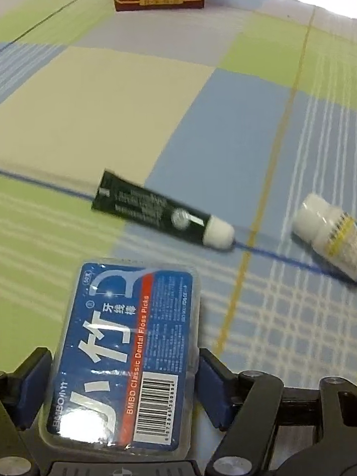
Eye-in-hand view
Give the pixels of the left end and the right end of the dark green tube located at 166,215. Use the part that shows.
96,189 and 235,242
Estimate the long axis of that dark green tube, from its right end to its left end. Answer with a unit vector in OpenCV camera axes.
(-0.90, -0.36, 0.22)
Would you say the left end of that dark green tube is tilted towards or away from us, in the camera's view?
Away.
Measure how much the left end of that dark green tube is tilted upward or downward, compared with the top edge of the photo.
Up by 21 degrees.
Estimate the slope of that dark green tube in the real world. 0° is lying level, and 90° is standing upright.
2 degrees.
